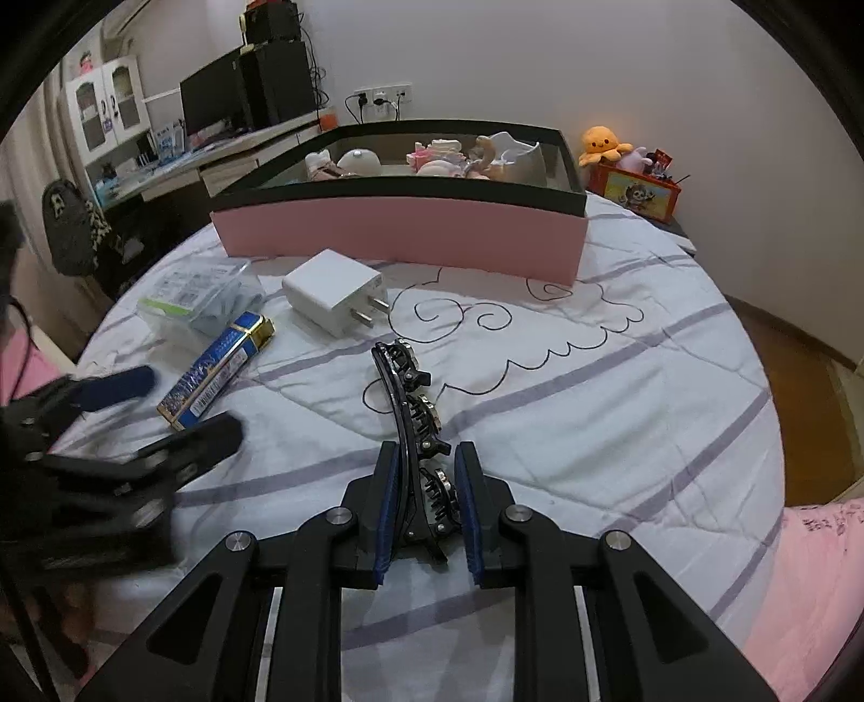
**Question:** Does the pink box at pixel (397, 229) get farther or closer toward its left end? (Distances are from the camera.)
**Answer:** Farther

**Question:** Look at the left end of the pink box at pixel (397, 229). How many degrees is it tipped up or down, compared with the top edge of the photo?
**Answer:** 3 degrees up

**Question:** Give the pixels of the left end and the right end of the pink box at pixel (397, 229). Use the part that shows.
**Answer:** (211, 234) and (583, 254)

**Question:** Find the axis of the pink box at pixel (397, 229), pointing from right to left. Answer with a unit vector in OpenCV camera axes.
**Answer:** x=-0.96, y=-0.17, z=0.21

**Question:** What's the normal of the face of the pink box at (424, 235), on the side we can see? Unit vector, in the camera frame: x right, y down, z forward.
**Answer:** x=-0.27, y=0.70, z=-0.66

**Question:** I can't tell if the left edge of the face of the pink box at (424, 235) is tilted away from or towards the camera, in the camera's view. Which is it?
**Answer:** Away from the camera

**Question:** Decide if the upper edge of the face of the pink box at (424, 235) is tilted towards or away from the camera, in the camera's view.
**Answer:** Towards the camera

